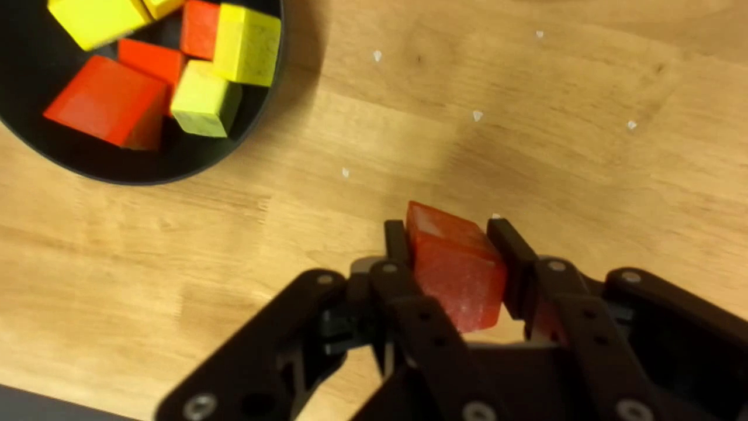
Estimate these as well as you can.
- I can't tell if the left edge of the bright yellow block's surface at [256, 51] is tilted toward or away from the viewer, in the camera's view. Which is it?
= toward the viewer
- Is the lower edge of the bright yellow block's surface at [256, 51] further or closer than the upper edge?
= further
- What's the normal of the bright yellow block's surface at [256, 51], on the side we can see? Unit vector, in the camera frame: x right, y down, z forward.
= x=0.76, y=0.44, z=-0.48
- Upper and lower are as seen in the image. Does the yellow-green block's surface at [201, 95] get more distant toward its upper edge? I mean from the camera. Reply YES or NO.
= YES
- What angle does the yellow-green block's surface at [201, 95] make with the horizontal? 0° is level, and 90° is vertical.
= 24 deg
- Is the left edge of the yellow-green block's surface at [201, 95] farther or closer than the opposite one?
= farther
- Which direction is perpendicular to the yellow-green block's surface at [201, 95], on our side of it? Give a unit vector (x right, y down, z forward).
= x=-0.08, y=-0.13, z=-0.99
